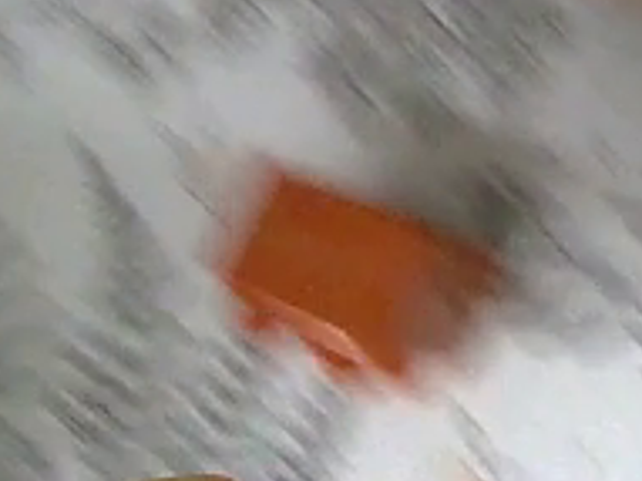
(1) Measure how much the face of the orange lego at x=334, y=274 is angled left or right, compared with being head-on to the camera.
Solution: Left by 28 degrees.
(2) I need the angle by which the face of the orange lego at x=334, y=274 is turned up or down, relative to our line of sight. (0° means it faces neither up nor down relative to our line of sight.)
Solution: Up by 9 degrees.
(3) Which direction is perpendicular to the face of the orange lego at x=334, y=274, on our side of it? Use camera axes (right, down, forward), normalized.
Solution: (-0.48, -0.16, -0.86)
